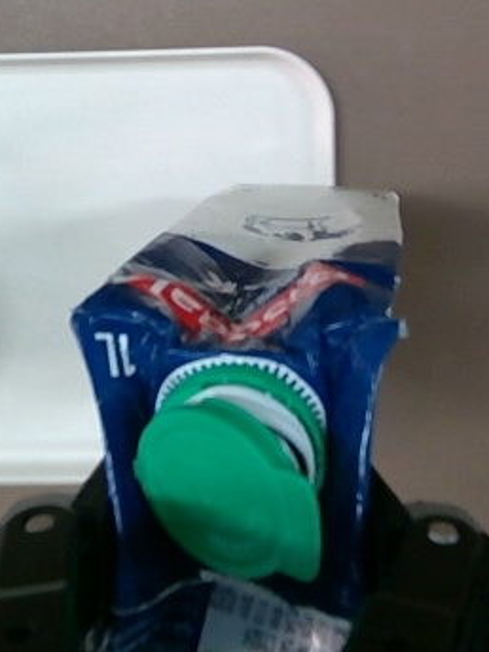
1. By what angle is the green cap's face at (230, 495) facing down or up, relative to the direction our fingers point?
10 deg down.
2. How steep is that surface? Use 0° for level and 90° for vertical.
16 deg.
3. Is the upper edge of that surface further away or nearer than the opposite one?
Nearer.
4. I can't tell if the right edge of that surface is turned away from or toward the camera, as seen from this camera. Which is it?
Toward.
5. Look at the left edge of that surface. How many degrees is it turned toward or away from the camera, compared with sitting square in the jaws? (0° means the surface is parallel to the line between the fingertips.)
16 deg away.
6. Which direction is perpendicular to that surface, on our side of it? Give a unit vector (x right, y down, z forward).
x=-0.32, y=0.43, z=-0.84
